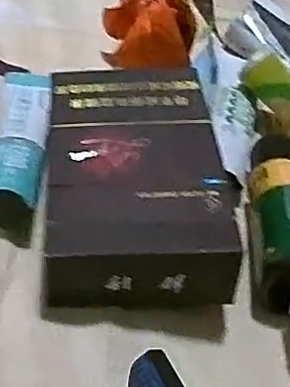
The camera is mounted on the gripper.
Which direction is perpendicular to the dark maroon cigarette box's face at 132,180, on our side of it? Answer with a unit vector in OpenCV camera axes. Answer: (0.04, -0.70, -0.71)
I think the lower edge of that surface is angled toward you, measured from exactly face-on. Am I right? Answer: Yes.
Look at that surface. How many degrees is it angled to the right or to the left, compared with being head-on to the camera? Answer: 2 degrees right.
